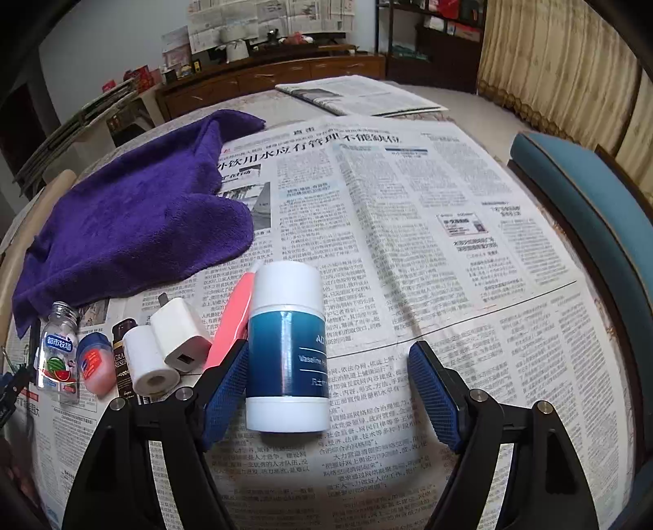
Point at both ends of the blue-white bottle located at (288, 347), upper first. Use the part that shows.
(287, 261) and (292, 432)
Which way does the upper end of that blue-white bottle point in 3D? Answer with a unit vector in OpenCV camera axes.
(-0.07, -0.85, 0.52)
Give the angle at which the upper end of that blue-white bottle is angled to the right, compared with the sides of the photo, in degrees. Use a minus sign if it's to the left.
-2
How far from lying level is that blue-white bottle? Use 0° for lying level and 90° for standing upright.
4 degrees
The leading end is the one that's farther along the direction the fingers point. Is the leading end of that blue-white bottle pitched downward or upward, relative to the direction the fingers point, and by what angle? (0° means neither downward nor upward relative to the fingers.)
47 degrees up
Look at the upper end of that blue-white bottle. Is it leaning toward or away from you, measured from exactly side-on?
away
